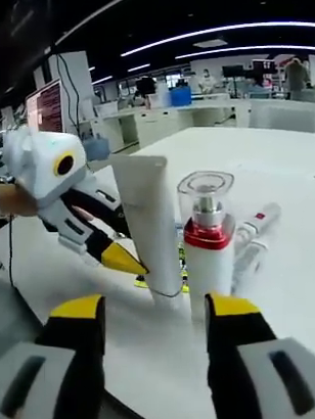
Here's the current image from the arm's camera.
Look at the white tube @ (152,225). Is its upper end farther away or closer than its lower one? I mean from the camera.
Closer.

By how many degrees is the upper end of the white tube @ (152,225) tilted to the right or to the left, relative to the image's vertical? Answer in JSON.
{"direction": "left", "degrees": 14}

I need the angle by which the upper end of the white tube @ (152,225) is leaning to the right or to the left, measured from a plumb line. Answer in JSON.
{"direction": "left", "degrees": 1}

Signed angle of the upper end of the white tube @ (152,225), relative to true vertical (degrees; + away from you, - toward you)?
5

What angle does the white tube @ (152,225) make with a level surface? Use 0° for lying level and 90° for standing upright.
84 degrees.

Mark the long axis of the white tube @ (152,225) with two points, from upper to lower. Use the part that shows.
(133,149) and (172,301)

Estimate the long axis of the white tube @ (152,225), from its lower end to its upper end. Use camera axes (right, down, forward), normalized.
[-0.21, -0.88, -0.43]

